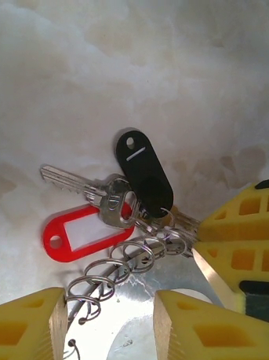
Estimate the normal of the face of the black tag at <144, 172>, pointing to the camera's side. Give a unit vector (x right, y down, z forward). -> (0.55, -0.07, -0.83)
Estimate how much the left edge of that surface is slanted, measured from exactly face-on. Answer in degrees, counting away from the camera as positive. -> -35
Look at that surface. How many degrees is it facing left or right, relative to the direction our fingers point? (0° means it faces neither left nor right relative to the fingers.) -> 32° right
